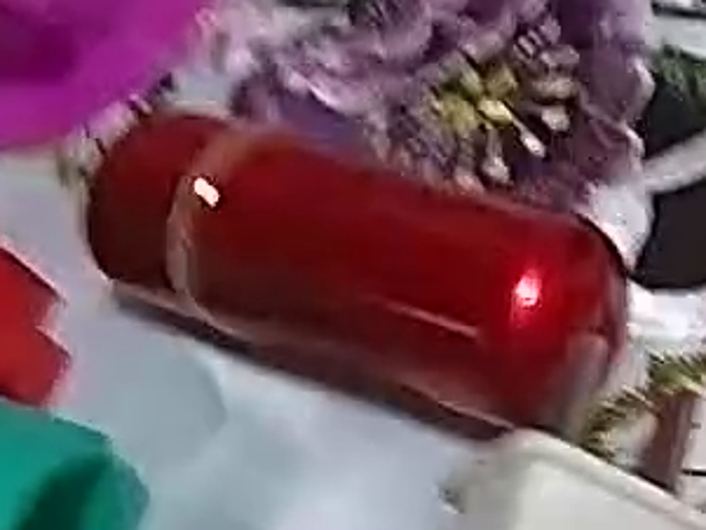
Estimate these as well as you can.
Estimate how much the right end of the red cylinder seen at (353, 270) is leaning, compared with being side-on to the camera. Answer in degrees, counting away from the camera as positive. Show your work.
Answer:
Ends: right (615, 357); left (90, 189)
Axis, left to right (right, down, forward): (0.85, 0.27, -0.45)
Result: -28
